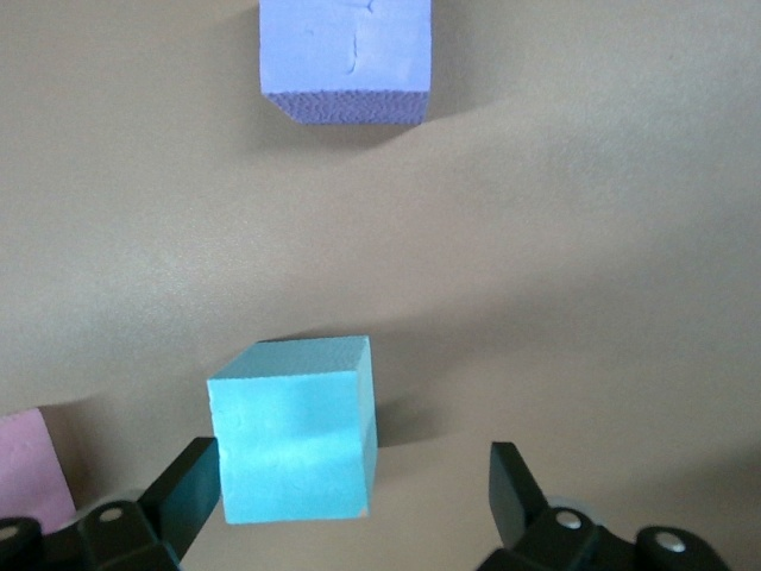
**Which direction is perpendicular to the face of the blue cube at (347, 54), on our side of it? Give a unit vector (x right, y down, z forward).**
x=-0.04, y=0.16, z=-0.99

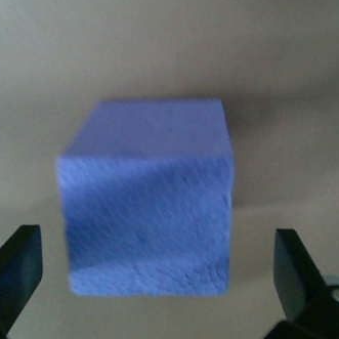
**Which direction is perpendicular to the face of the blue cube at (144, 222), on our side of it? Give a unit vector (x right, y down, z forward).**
x=-0.04, y=0.46, z=-0.89

